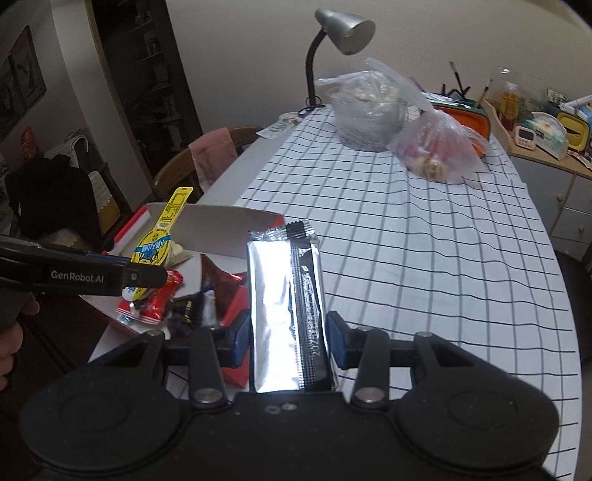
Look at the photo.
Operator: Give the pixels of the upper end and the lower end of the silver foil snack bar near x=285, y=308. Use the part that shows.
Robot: x=279, y=222 and x=291, y=393
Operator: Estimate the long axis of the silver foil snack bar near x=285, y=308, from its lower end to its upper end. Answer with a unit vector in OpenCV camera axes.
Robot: x=-0.08, y=-0.81, z=0.59
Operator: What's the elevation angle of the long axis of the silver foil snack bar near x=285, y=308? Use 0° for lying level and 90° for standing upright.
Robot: 11 deg
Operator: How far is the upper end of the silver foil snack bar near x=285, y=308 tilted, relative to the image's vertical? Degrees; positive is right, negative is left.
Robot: -4
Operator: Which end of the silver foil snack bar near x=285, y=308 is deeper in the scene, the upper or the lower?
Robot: upper
